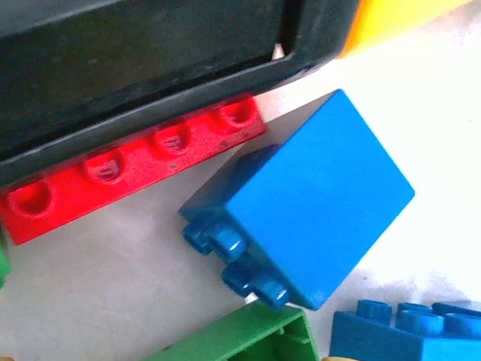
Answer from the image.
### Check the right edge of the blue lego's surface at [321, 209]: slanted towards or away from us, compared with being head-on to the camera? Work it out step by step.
Normal (right, down, forward): x=0.44, y=-0.11, z=-0.89
Result: away

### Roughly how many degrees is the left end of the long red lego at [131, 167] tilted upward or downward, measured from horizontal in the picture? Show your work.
Ends: left [2, 224]; right [260, 110]
Result: down by 24°

